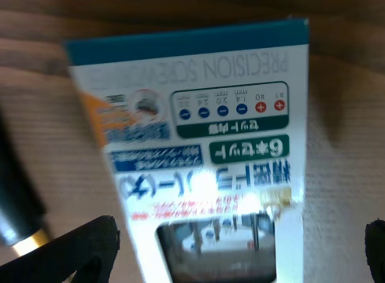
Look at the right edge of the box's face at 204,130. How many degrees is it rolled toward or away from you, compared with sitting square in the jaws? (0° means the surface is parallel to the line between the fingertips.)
3° away
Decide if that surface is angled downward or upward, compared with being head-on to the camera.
Down
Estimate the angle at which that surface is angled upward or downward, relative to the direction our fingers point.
3° up
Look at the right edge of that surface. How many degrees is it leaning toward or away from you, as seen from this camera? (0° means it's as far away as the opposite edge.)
6° toward
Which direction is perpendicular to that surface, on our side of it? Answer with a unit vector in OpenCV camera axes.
(-0.13, 0.39, -0.91)
